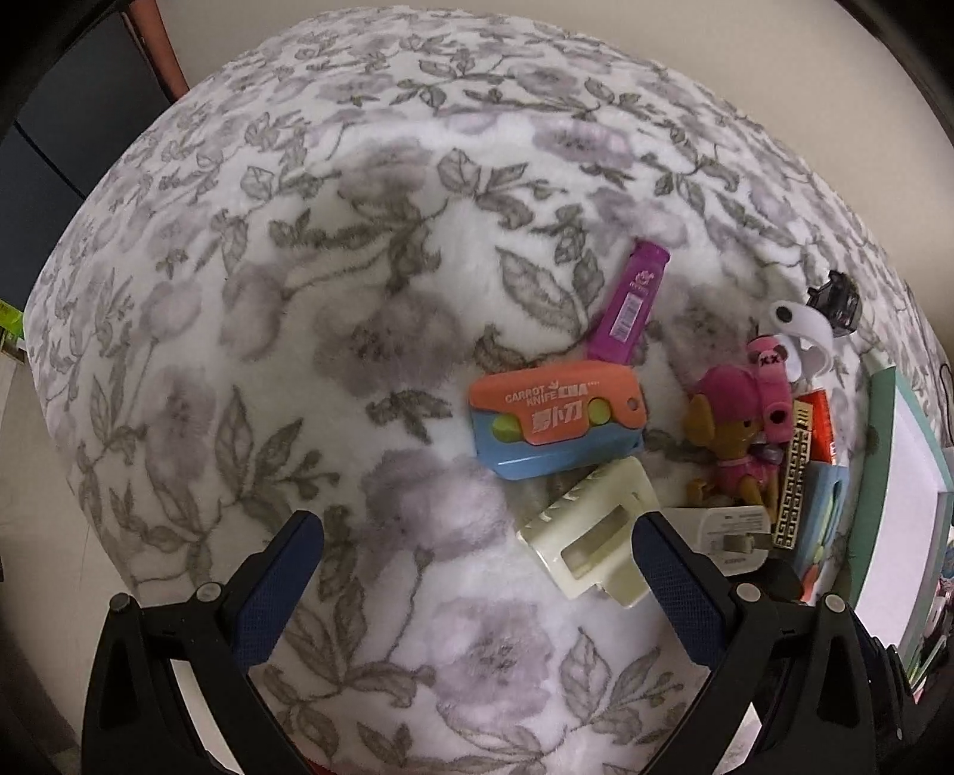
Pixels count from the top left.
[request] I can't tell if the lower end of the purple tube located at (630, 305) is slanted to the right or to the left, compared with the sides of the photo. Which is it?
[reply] left
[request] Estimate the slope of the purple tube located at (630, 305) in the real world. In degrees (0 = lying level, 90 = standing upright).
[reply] 1 degree
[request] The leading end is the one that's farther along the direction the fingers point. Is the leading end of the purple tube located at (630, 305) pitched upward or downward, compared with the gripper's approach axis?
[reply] up
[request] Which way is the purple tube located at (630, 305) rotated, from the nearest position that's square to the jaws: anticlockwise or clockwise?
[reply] clockwise
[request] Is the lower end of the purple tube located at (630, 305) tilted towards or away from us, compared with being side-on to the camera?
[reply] towards
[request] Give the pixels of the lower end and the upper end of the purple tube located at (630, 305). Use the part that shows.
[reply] (602, 365) and (655, 243)
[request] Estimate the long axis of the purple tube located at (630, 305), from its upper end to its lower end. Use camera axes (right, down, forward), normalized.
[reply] (-0.50, 0.84, -0.21)
